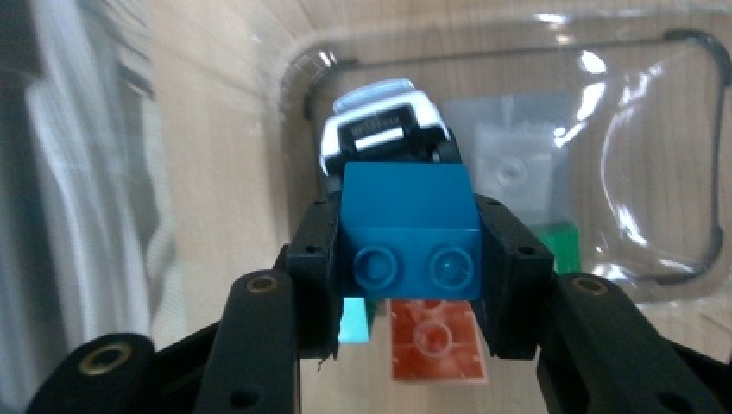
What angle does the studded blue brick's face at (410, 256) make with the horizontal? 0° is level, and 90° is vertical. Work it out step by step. Normal (right, down, forward): x=0.02, y=0.13, z=-0.99
Up: x=-0.08, y=0.13, z=-0.99
Result: 6 degrees
